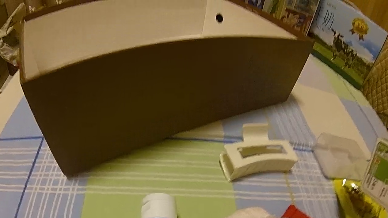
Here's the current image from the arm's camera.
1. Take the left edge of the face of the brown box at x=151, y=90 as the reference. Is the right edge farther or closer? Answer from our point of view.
farther
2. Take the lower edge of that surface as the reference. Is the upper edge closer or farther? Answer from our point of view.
closer
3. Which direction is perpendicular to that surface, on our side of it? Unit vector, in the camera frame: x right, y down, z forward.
[0.54, 0.62, -0.58]
